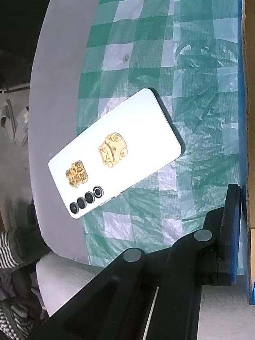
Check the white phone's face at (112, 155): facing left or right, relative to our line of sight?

Left

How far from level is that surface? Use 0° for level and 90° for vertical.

2 degrees

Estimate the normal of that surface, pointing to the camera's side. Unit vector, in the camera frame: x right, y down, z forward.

x=-0.42, y=0.11, z=-0.90

